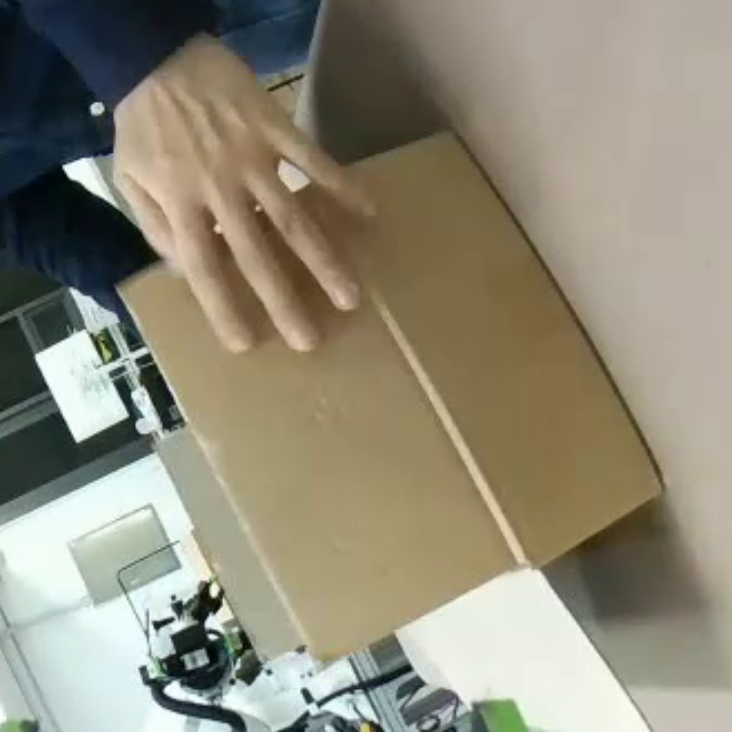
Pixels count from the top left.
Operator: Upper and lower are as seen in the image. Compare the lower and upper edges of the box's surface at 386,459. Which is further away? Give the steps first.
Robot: Normal (right, down, forward): [0.14, -0.28, -0.95]
Result: Upper
